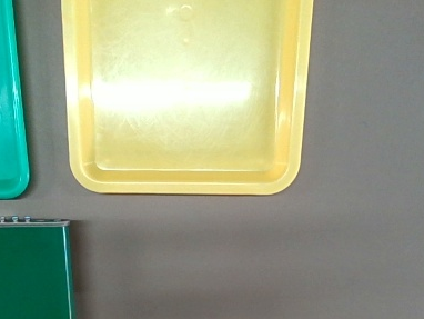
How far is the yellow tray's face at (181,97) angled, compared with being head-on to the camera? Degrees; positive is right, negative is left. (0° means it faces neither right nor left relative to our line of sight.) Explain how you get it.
Normal (right, down, forward): [0.07, 0.04, -1.00]
Result: 0
